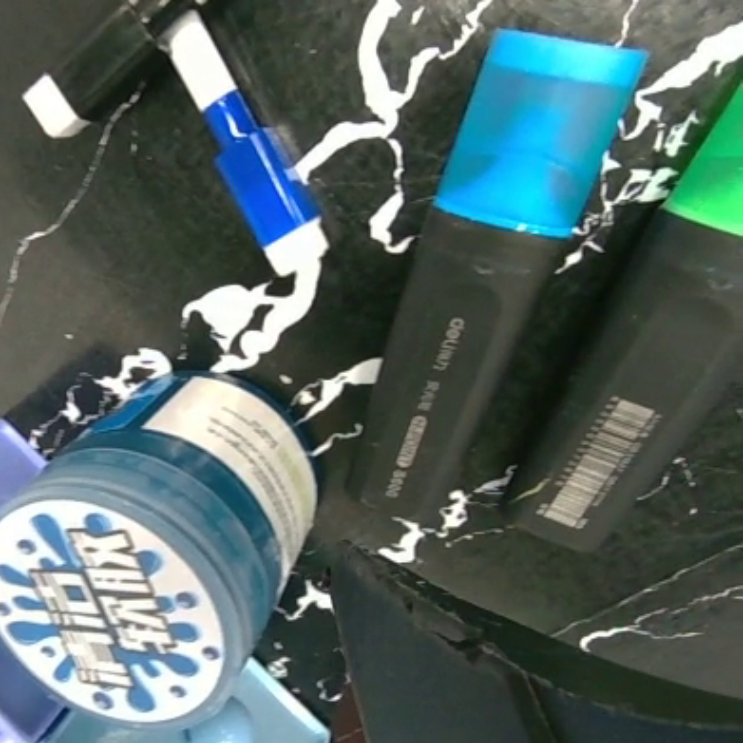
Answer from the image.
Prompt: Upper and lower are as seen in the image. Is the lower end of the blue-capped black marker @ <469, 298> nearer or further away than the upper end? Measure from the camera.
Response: Further away

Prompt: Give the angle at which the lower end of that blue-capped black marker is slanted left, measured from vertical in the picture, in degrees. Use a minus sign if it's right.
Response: 21

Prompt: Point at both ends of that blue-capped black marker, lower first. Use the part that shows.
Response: <388, 511> and <568, 39>

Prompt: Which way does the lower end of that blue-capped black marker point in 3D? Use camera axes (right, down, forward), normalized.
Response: (-0.26, 0.88, 0.40)

